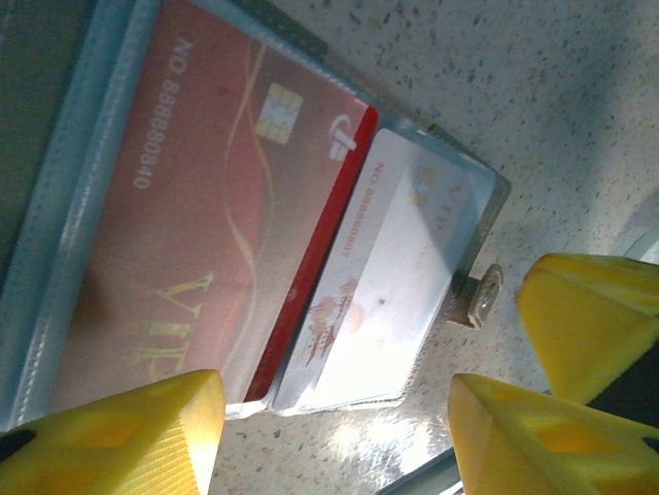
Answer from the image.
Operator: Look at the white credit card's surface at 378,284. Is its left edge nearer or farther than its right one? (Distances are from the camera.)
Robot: Nearer.
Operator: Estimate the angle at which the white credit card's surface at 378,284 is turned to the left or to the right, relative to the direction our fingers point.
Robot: 37° right.
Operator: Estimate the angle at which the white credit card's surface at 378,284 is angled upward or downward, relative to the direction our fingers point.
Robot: 1° down.
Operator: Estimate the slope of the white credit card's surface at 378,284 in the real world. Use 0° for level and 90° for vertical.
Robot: 1°.
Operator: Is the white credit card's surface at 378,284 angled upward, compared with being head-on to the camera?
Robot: No.
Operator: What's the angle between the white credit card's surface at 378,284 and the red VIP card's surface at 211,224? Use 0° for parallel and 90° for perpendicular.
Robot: 3°.
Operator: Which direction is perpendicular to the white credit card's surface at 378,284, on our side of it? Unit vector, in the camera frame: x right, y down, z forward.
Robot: x=0.58, y=0.37, z=-0.72
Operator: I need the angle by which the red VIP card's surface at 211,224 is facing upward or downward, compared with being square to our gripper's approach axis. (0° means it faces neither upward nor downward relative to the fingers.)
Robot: 1° up.
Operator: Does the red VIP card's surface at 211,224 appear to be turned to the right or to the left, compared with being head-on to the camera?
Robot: Right.
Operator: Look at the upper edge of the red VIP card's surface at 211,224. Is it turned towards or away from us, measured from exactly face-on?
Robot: Towards.
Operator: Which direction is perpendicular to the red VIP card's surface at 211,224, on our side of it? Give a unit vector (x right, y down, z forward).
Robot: x=0.54, y=0.37, z=-0.75
